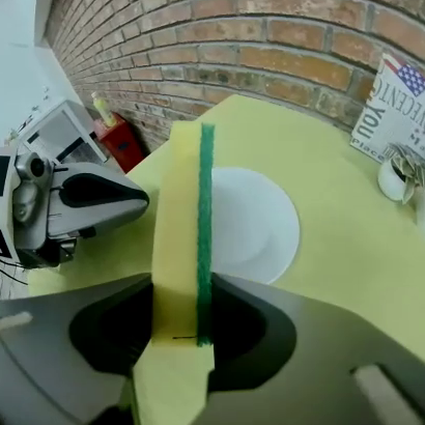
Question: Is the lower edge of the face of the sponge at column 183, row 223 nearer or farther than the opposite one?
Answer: nearer

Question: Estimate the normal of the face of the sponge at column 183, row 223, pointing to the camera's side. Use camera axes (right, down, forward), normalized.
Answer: x=0.11, y=-0.32, z=-0.94

